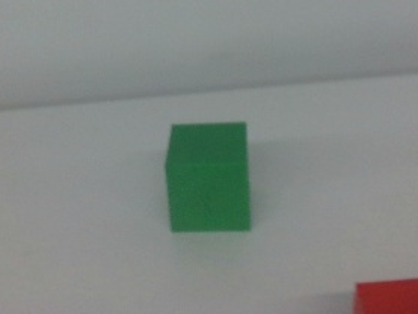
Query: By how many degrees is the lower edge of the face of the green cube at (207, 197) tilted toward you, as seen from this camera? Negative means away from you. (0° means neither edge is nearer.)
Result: -38
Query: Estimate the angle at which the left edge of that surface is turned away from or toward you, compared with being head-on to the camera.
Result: 0 deg
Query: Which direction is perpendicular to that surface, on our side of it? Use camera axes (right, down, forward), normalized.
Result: x=0.00, y=0.57, z=-0.82
